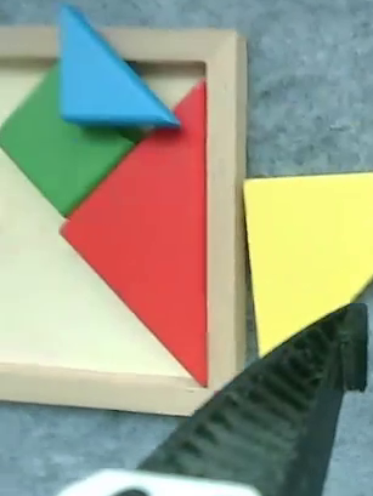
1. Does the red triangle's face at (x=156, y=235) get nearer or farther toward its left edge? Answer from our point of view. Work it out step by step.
Normal (right, down, forward): [-0.44, 0.14, -0.89]
Result: Farther.
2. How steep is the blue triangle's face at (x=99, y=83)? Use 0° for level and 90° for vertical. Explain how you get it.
Normal (right, down, forward): [-0.42, 0.03, -0.91]
Up: [-0.47, 0.14, -0.87]
Result: 7°.
